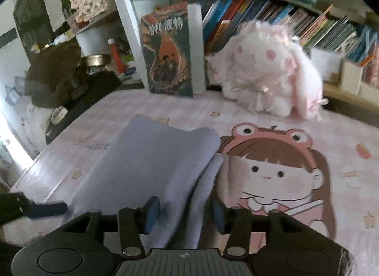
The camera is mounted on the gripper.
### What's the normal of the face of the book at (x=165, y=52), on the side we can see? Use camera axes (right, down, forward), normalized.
[-0.66, 0.38, -0.65]

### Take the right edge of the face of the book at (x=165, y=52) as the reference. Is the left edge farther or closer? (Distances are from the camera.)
Farther.

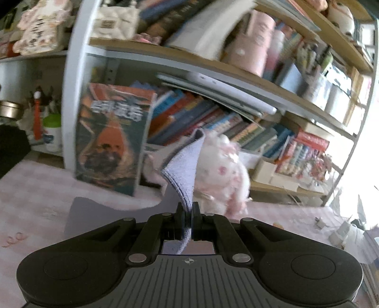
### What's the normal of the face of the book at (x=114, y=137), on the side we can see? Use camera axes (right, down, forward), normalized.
[-0.03, 0.16, -0.99]

